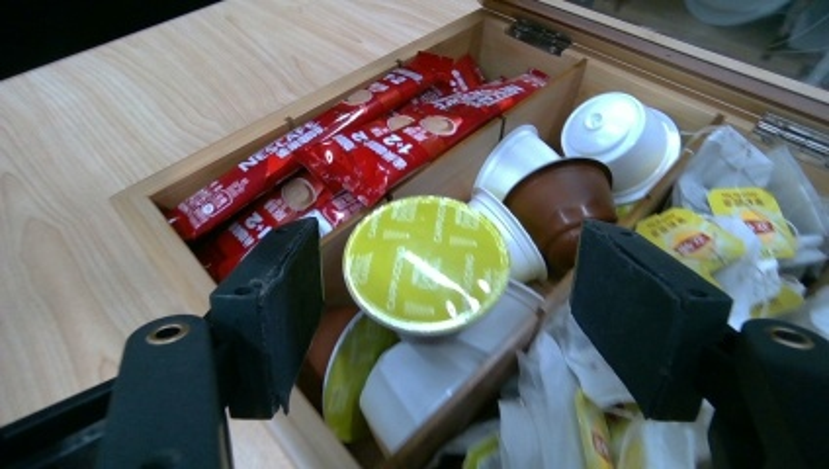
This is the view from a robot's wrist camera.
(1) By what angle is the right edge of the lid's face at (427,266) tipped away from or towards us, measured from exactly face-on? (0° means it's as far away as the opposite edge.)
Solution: 2° towards us
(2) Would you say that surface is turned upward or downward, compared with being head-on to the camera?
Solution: Upward
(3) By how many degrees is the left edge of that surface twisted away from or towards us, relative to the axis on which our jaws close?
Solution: 3° away from us
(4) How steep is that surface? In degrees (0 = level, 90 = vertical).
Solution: 3°
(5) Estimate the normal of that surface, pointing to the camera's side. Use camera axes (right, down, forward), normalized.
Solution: (-0.05, -0.58, -0.81)
